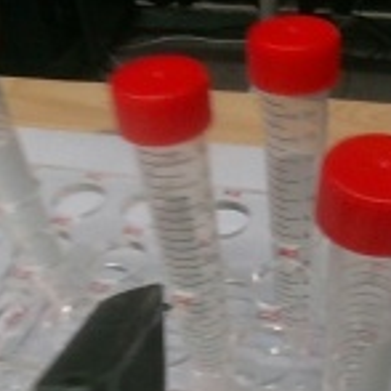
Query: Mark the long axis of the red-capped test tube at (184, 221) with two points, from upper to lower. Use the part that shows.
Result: (152, 57) and (213, 372)
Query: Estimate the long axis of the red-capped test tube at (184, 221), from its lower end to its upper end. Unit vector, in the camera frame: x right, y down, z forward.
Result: x=-0.13, y=-0.79, z=-0.61
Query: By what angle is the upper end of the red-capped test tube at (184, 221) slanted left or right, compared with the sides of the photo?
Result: 11° left
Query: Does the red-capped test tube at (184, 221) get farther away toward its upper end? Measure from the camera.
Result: no
